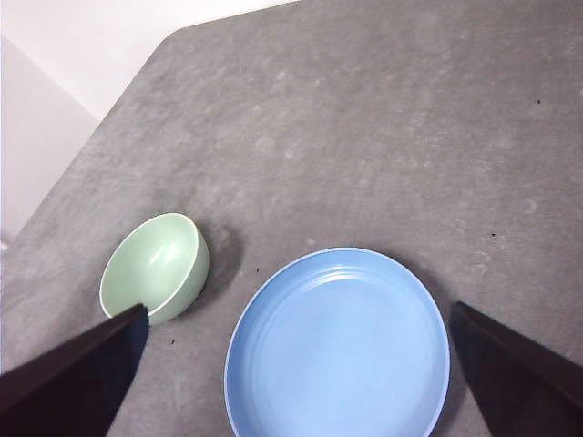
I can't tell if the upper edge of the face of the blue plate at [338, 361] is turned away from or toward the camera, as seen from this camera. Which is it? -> Away from the camera.
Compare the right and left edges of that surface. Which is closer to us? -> The right edge.
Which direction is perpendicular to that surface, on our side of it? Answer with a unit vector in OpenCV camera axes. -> x=-0.42, y=-0.51, z=-0.75
